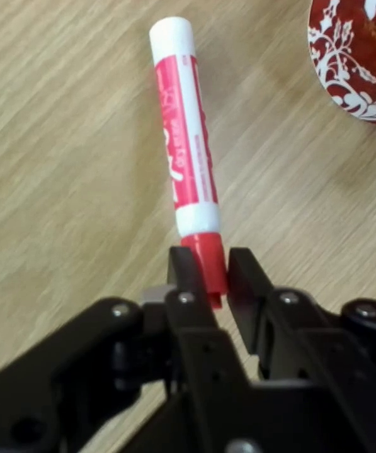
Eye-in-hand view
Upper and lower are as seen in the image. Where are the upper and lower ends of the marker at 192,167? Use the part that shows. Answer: 166,17 and 215,308
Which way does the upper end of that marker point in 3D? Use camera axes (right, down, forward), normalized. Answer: [-0.15, -0.96, 0.24]
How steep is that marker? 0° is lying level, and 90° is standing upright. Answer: 22 degrees
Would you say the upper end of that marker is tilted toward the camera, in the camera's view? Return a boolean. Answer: False
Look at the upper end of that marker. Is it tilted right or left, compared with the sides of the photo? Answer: Left
